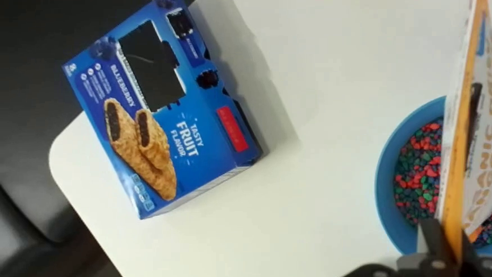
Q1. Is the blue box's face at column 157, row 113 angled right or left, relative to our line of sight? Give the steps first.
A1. Normal (right, down, forward): [-0.48, 0.03, -0.88]
Result: left

